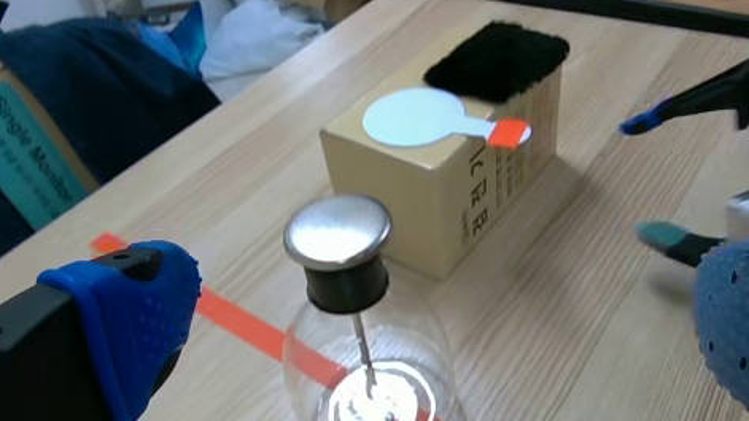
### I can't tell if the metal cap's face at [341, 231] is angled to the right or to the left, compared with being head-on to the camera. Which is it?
To the left.

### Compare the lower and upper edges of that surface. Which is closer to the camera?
The lower edge.

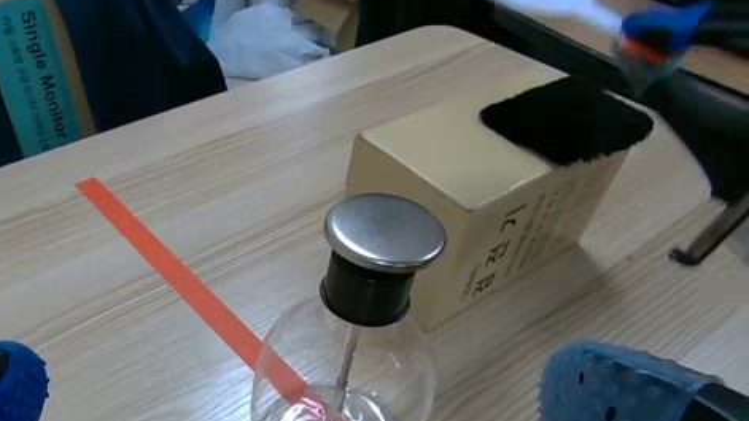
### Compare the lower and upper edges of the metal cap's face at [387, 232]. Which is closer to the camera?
The lower edge.

